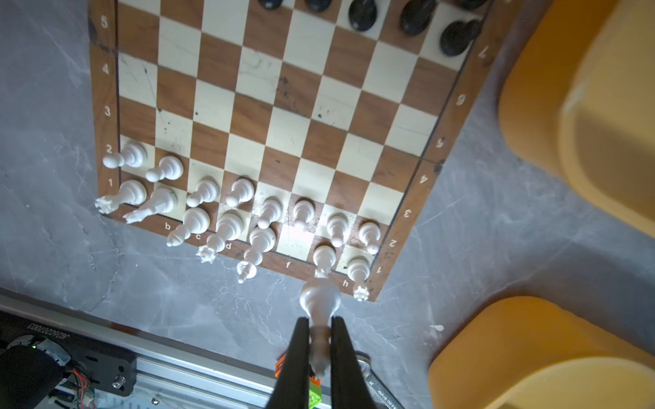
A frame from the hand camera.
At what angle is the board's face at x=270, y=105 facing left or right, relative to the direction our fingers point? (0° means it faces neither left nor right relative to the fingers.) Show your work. Normal (right, down, forward): x=-0.05, y=0.38, z=-0.93
Fingers: x=-0.04, y=-0.47, z=0.88
Result: left by 5°
